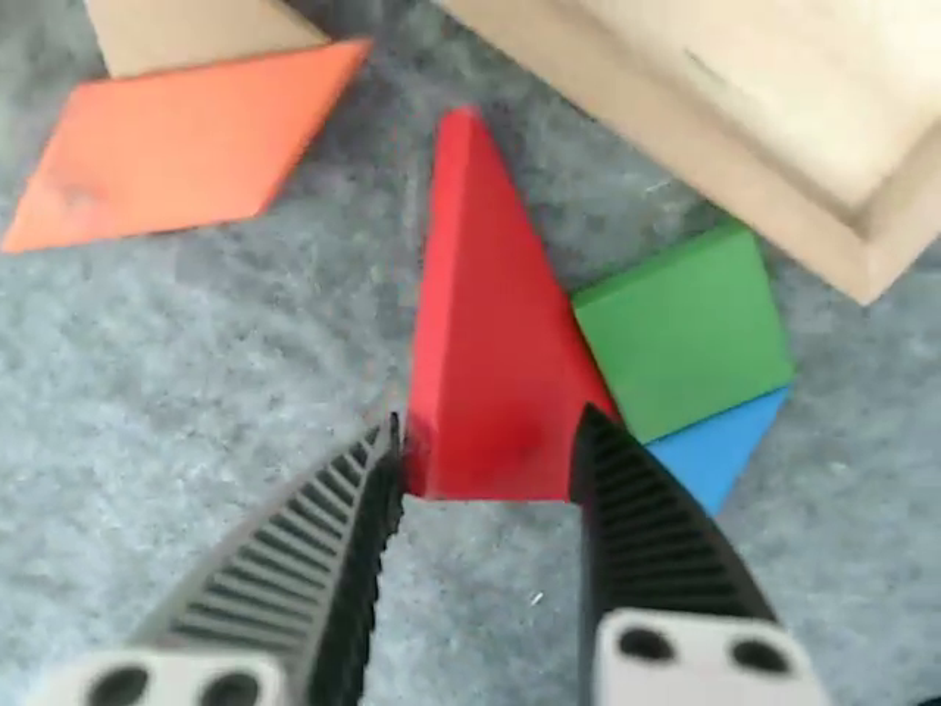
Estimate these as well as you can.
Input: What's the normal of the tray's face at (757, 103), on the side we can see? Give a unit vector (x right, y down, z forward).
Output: (0.04, 0.43, -0.90)
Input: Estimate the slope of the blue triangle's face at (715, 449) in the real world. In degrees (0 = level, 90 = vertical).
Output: 4°
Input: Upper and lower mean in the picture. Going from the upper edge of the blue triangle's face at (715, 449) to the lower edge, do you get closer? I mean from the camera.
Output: no
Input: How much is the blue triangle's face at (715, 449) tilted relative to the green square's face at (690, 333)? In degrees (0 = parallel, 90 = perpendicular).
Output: 3°
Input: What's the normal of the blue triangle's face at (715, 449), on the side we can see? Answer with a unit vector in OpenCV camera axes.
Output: (-0.03, 0.39, -0.92)
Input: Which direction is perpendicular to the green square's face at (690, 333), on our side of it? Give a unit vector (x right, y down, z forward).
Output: (-0.01, 0.43, -0.90)
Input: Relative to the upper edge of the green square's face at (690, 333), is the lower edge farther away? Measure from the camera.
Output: yes
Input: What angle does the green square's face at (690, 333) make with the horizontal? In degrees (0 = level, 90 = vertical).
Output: 2°
